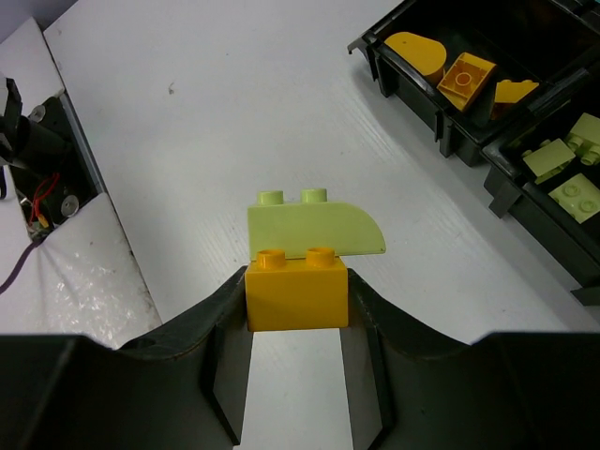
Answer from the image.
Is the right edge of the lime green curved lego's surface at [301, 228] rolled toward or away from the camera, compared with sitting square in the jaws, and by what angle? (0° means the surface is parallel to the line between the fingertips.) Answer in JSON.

{"direction": "toward", "degrees": 1}

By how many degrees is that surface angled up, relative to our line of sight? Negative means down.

0

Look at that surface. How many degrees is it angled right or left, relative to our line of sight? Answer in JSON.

{"direction": "left", "degrees": 1}

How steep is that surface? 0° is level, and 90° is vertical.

21 deg

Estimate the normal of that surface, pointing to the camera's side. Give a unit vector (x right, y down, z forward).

x=-0.03, y=0.00, z=-1.00

